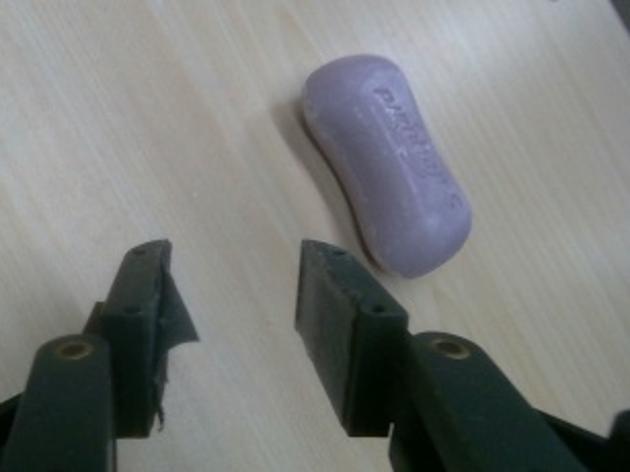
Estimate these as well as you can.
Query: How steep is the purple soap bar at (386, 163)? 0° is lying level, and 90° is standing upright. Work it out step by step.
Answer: Ends: lower (435, 269); upper (337, 57)
Axis, upper to lower (right, down, forward): (0.40, 0.92, 0.04)
Up: (0.62, -0.21, -0.75)
Result: 1 degree
